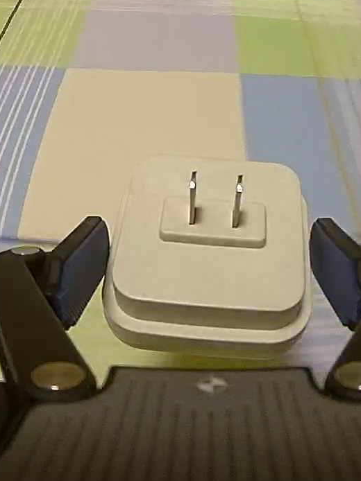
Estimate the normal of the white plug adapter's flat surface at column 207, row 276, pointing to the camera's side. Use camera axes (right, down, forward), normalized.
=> x=-0.02, y=-0.53, z=-0.85
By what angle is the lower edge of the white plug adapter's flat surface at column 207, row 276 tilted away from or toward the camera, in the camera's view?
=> Toward by 28 deg.
